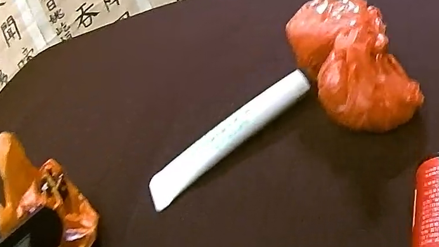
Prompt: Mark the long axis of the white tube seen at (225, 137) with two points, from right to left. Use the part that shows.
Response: (306, 77) and (150, 203)

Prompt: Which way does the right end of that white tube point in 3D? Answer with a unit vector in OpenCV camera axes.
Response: [0.80, -0.59, -0.08]

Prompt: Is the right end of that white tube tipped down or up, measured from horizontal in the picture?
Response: Up

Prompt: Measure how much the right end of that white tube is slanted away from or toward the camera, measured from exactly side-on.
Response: Toward by 6°

